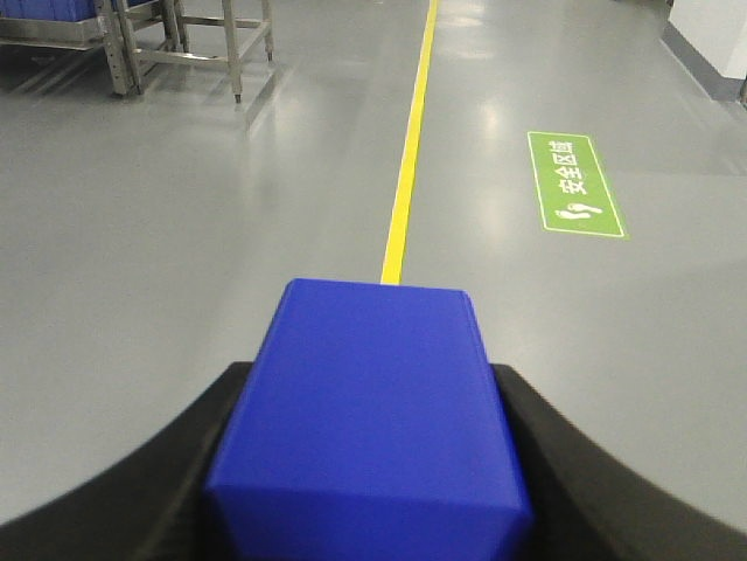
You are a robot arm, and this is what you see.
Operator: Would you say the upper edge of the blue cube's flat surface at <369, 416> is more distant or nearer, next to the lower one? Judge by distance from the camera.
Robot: more distant
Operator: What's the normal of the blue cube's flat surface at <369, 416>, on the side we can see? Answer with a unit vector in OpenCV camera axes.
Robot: [0.05, -0.87, -0.49]
